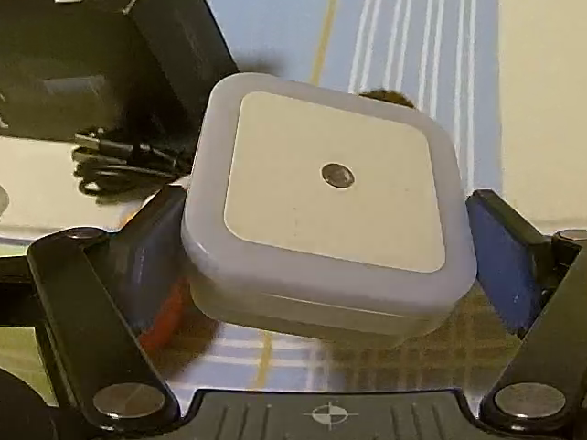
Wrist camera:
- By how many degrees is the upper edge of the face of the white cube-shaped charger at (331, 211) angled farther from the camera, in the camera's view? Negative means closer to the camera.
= 34
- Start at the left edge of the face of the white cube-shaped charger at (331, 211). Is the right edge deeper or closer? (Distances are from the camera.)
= Deeper.
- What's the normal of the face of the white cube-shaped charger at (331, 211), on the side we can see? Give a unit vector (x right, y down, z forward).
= (0.18, -0.54, -0.82)
